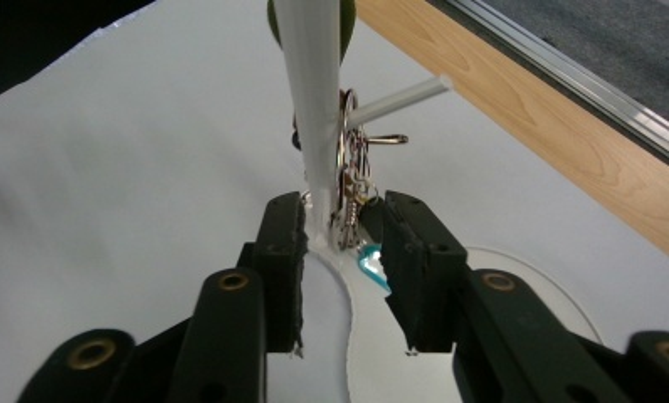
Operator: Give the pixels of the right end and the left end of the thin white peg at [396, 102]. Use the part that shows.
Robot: [450, 80] and [346, 122]
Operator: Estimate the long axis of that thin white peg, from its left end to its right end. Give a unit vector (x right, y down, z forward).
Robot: x=0.84, y=-0.23, z=-0.49
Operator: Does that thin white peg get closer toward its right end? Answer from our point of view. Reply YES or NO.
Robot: YES
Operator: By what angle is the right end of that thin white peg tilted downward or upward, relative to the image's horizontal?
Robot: up by 22 degrees
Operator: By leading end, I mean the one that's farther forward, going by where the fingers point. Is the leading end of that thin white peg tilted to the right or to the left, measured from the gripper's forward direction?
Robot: left
